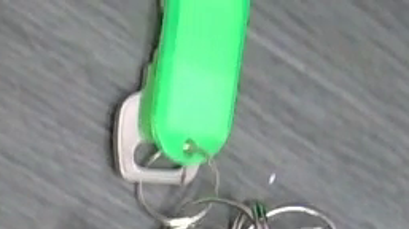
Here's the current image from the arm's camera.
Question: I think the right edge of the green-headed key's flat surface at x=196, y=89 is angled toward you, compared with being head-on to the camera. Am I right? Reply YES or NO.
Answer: NO

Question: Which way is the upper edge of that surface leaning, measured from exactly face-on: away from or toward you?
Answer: Away.

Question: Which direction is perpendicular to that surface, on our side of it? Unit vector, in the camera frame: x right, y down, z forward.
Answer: [0.58, -0.09, -0.81]

